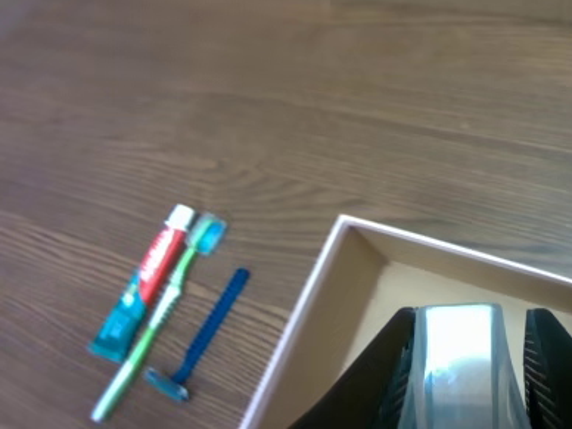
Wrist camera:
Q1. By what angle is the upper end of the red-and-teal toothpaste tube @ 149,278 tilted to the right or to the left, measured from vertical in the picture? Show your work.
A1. Ends: upper 190,207; lower 102,358
Result: Right by 30°

